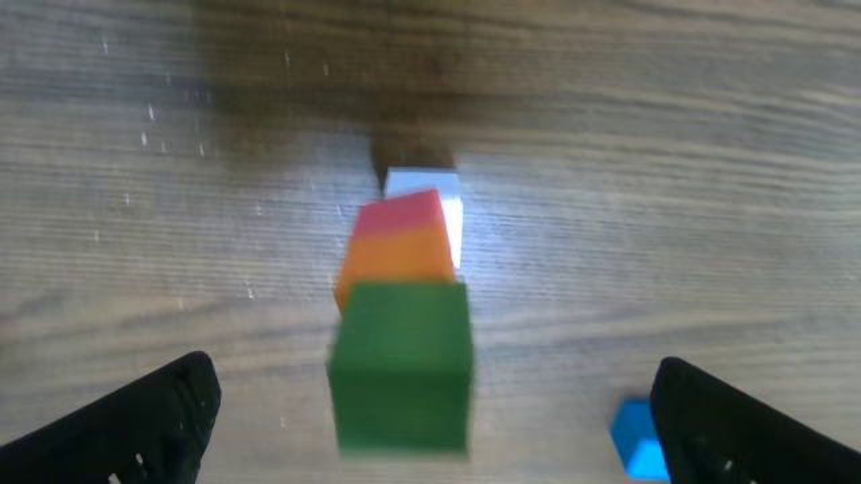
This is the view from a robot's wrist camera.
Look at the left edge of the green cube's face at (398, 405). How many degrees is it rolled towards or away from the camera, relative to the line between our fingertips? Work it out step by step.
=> Normal (right, down, forward): x=-0.04, y=0.40, z=-0.92
Line between the fingertips: x=1.00, y=0.02, z=0.00
Result: 1° away from the camera.
